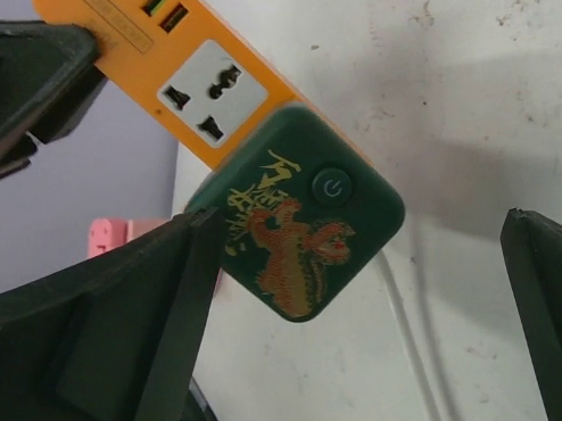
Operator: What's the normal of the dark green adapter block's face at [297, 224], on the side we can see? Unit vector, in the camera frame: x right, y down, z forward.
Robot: (-0.05, 0.29, -0.96)
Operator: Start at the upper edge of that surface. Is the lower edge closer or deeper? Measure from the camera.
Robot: Deeper
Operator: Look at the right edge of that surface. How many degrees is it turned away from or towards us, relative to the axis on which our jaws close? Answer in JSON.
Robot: {"direction": "away", "degrees": 7}
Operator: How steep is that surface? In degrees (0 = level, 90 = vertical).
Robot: 65 deg
